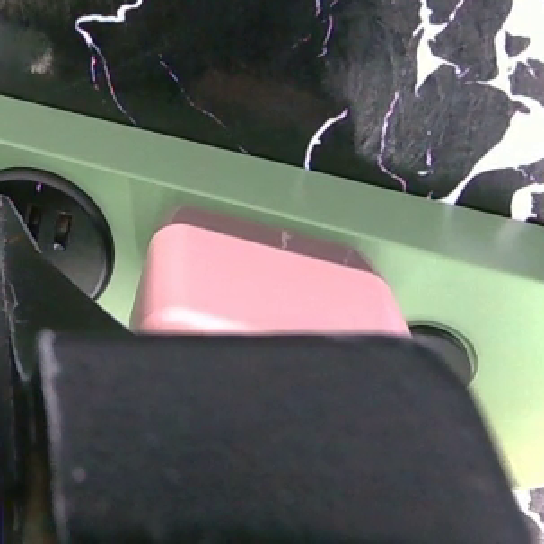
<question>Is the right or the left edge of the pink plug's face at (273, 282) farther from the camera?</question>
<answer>Right.</answer>
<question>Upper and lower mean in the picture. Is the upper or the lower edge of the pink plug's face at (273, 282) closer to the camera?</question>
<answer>Lower.</answer>
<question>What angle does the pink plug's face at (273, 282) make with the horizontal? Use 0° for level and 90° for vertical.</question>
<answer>87 degrees.</answer>
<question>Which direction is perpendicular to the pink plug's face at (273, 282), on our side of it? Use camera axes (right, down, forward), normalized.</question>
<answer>(0.32, -0.81, -0.49)</answer>
